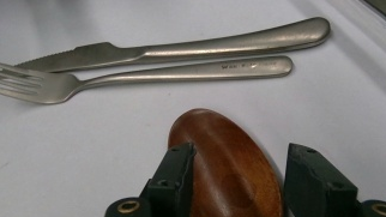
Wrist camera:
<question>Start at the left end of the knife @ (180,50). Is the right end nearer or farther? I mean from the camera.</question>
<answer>Nearer.</answer>
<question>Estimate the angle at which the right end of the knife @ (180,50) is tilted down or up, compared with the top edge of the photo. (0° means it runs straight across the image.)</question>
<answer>Up by 5 degrees.</answer>
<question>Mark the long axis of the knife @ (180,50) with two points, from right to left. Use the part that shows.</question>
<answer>(329,37) and (17,66)</answer>
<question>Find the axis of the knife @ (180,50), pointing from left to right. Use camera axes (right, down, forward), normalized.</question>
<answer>[0.96, -0.04, -0.29]</answer>
